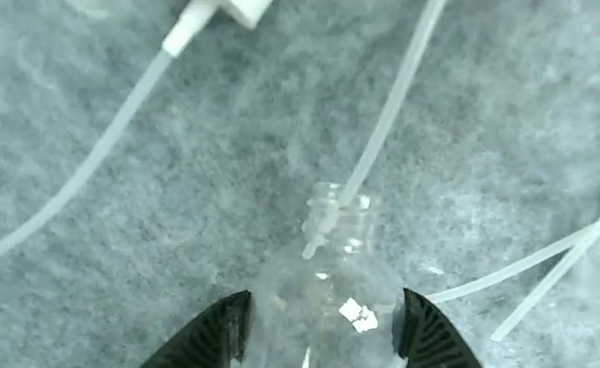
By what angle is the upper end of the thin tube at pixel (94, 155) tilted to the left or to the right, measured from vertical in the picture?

38° right

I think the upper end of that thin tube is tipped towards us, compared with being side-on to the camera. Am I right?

Yes

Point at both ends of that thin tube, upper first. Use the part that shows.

(171, 57) and (11, 262)

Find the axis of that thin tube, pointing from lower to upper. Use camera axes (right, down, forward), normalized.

[0.67, -0.73, -0.12]

